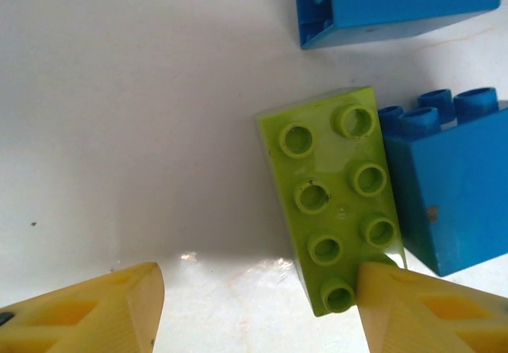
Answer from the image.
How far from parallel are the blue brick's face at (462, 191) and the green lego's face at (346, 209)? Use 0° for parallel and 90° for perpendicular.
2 deg
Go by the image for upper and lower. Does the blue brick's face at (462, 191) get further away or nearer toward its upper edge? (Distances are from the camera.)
Nearer
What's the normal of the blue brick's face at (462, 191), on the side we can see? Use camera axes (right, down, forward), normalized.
[0.04, 0.22, -0.97]
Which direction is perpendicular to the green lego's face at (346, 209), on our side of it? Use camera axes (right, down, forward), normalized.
[0.07, 0.25, -0.97]
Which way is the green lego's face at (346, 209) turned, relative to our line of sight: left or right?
Right
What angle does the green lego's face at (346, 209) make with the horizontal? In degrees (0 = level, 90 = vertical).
1 deg
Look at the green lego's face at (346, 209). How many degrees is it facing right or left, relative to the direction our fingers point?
5 deg right
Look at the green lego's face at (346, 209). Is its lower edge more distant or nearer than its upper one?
More distant
